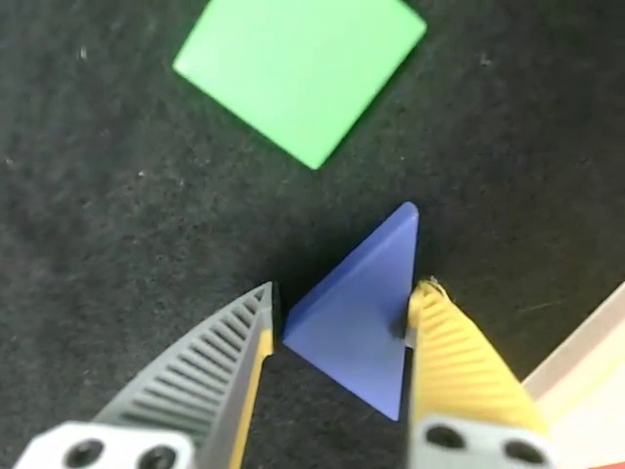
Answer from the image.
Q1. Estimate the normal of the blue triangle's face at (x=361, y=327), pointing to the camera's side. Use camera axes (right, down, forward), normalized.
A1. [0.08, 0.38, -0.92]

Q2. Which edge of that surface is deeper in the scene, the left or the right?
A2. right

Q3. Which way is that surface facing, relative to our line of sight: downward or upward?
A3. down

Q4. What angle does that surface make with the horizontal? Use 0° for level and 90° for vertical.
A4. 3°

